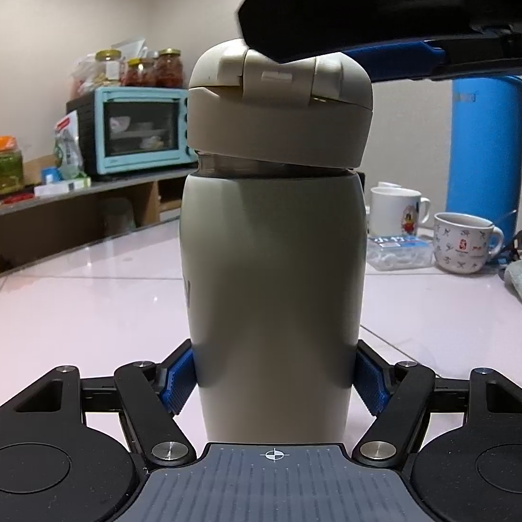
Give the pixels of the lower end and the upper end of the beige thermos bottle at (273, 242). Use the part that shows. (265, 444) and (282, 40)
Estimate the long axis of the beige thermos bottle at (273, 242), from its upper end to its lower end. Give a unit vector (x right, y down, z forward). [-0.03, 0.96, 0.26]
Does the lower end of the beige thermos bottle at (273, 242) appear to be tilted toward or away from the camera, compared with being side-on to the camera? Away.
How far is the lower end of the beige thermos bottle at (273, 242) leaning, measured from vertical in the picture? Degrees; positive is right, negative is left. -2
